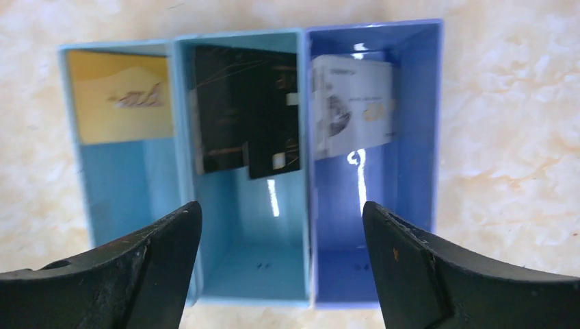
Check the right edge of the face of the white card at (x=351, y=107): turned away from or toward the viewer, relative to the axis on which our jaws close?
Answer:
away
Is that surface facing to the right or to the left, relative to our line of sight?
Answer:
right
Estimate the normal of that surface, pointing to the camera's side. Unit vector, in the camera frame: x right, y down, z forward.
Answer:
x=0.59, y=0.15, z=-0.80
